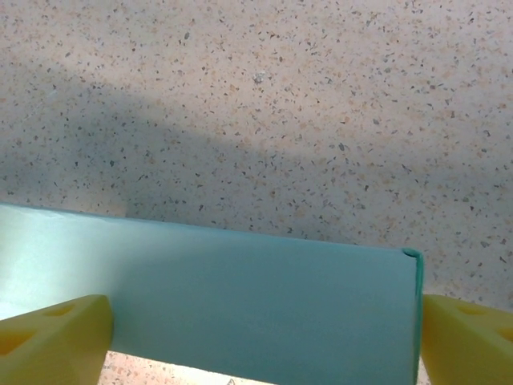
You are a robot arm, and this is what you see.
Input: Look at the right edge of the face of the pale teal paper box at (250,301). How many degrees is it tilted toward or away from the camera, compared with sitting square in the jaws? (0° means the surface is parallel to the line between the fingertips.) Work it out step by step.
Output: Normal (right, down, forward): [-0.18, -0.20, -0.96]
Line between the fingertips: [1.00, -0.01, -0.01]
Result: Toward by 9°.
